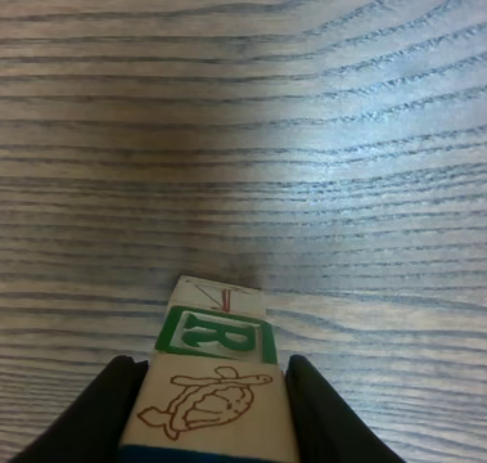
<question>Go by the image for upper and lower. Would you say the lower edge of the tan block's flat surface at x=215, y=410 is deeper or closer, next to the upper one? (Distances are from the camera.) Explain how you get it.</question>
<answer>Normal (right, down, forward): [0.14, -0.95, -0.28]
Result: Closer</answer>
